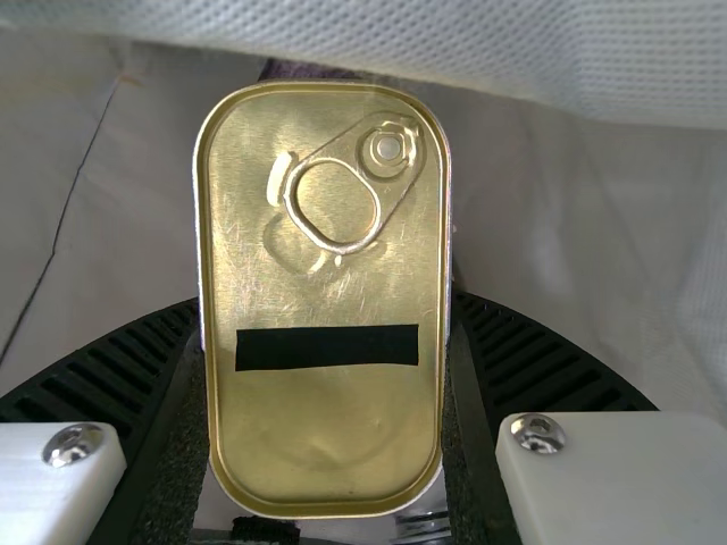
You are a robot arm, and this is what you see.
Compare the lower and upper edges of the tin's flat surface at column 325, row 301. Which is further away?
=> Lower
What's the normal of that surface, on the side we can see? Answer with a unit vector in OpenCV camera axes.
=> (0.06, 0.11, -0.99)
